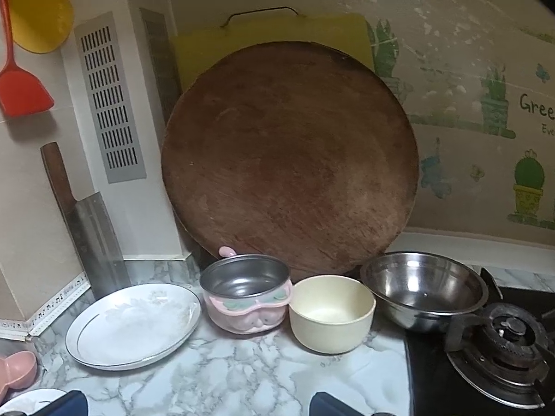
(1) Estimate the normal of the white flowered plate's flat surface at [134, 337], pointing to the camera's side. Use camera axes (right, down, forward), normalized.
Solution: (-0.10, -0.95, -0.30)
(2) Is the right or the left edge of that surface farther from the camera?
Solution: The left edge
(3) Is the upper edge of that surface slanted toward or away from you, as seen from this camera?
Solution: Away from me
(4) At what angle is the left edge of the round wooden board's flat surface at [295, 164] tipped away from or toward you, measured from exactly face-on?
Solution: 1° away from me
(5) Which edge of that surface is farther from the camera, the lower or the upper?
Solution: The lower edge
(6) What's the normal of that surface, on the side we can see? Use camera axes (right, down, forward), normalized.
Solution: (-0.07, 0.35, -0.93)
